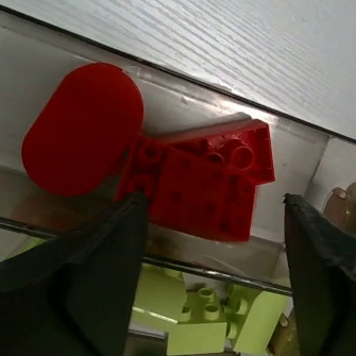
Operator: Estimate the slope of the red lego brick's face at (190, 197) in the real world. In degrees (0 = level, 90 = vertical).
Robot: 39 degrees
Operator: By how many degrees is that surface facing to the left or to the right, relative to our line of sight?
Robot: to the right by 18 degrees
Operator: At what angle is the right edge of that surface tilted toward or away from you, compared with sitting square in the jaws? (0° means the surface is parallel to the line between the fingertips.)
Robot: away from me by 22 degrees
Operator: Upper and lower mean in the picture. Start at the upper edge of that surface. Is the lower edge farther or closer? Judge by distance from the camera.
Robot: closer
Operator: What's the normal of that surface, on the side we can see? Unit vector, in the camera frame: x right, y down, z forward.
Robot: x=0.27, y=-0.36, z=-0.89
